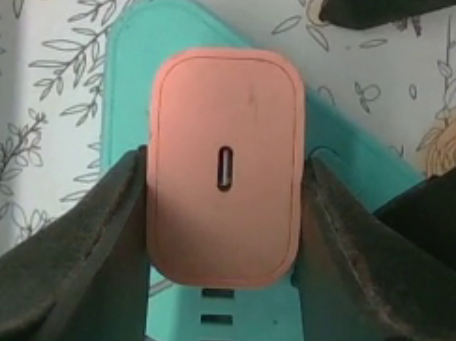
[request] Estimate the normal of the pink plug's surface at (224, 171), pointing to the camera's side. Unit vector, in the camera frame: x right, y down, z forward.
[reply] x=0.09, y=0.12, z=-0.99
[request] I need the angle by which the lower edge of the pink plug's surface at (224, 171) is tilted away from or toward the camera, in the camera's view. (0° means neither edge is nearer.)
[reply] away by 7°
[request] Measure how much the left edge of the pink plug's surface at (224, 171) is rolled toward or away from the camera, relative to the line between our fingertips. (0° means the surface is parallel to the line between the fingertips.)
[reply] toward by 6°
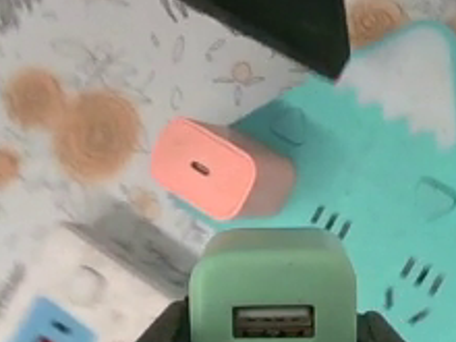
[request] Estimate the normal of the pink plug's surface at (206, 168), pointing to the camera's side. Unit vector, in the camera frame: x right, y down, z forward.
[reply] x=-0.41, y=-0.05, z=-0.91
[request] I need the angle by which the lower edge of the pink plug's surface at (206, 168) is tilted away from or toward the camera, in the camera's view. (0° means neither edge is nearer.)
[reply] toward by 3°
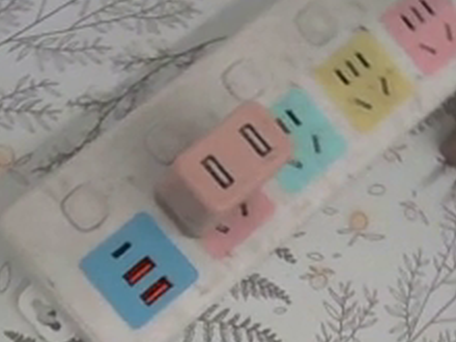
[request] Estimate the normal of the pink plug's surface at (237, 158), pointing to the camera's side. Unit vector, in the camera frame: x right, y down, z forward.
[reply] x=0.24, y=-0.26, z=-0.93
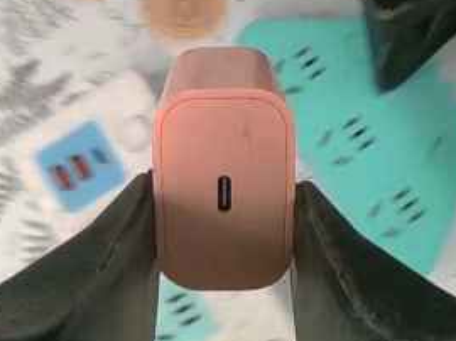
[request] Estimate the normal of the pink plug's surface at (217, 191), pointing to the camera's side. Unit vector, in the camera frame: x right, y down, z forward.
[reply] x=0.01, y=0.25, z=-0.97
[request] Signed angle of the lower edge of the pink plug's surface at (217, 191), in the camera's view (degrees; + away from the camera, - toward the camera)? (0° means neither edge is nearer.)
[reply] 16
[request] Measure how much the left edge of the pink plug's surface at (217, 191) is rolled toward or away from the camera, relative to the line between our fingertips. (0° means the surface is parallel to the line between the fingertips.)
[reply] toward by 1°
